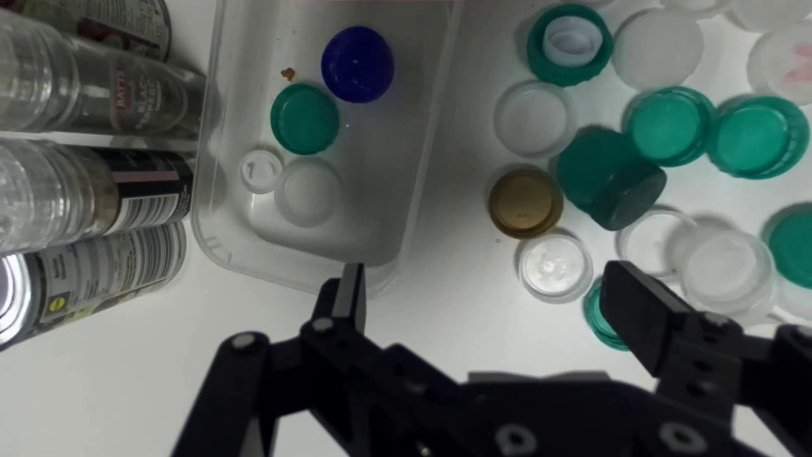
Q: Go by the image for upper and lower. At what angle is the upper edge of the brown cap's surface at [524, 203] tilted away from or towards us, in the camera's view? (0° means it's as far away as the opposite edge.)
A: 5° towards us
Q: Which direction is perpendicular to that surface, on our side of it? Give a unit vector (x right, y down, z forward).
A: (-0.18, 0.15, -0.97)
